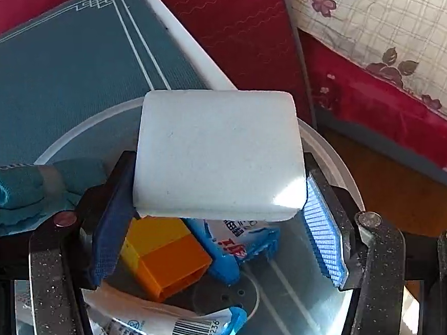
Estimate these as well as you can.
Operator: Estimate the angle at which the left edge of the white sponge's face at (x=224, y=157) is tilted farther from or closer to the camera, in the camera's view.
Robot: closer to the camera by 2 degrees
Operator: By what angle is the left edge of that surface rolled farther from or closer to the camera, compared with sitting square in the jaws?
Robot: 0 degrees
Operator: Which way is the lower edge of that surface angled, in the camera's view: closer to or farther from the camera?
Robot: closer to the camera
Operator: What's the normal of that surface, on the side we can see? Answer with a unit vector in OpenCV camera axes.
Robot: (0.04, -0.28, -0.96)
